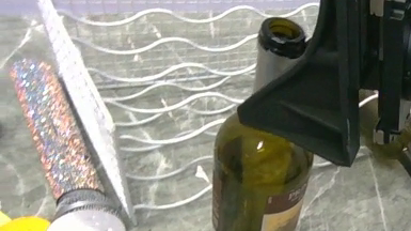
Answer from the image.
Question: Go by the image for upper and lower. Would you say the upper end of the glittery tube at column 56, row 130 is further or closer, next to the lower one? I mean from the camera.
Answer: further

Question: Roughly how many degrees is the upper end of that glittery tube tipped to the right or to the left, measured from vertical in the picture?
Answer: left by 23°

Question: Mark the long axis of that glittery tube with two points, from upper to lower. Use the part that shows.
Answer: column 25, row 60 and column 83, row 194

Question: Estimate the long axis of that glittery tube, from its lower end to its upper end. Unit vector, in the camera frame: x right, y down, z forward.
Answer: (-0.32, -0.64, 0.70)

